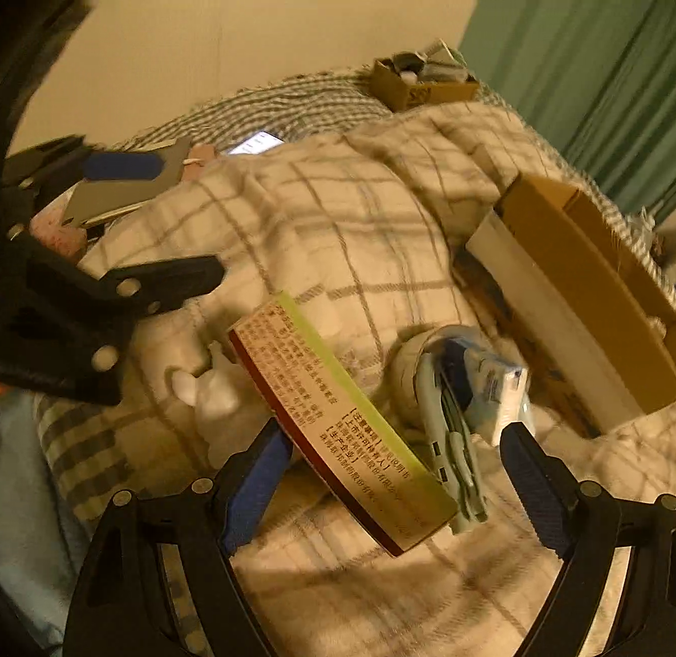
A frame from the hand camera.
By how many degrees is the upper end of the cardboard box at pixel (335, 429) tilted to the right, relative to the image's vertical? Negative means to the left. -38
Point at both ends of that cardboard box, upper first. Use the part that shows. (253, 311) and (428, 538)
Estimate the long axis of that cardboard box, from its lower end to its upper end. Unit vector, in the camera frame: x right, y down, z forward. x=-0.58, y=-0.75, z=0.32
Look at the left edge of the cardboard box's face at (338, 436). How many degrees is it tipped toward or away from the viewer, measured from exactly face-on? 7 degrees away from the viewer
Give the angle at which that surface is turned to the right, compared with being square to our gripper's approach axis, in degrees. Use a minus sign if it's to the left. 4
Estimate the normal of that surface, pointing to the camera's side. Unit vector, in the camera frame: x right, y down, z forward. x=-0.12, y=-0.31, z=-0.94
